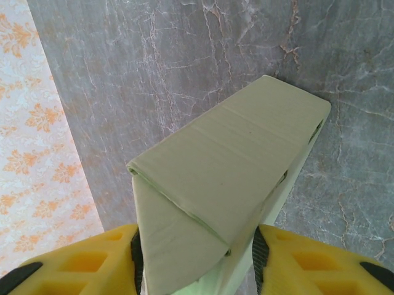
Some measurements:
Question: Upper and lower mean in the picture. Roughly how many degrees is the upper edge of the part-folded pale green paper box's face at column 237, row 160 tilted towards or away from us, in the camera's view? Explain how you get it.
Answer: Normal (right, down, forward): x=0.03, y=-0.67, z=-0.74
Result: away by 40 degrees

